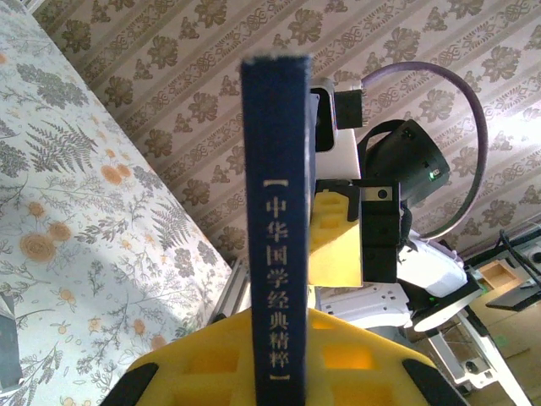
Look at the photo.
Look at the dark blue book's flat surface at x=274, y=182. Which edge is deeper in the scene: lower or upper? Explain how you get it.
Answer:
Normal (right, down, forward): (-0.05, 0.25, -0.97)
Result: lower
